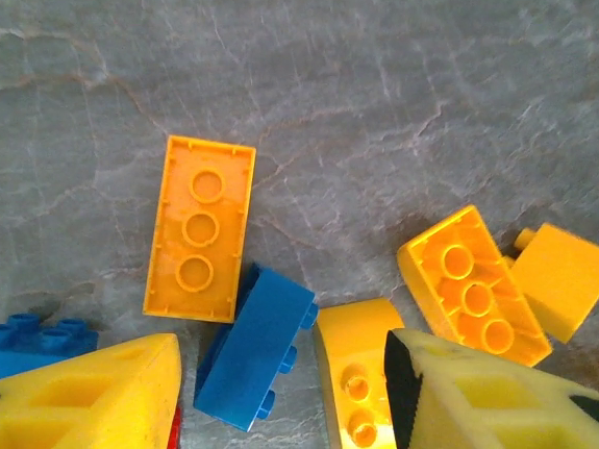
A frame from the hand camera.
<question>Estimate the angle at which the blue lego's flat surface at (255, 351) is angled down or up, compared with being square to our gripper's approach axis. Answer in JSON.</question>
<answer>{"direction": "up", "degrees": 31}</answer>
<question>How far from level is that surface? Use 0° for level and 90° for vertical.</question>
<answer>1°</answer>
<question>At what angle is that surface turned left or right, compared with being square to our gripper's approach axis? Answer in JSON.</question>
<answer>{"direction": "right", "degrees": 11}</answer>
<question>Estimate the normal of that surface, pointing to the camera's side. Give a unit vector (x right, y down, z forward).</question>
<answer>[0.20, -0.02, -0.98]</answer>
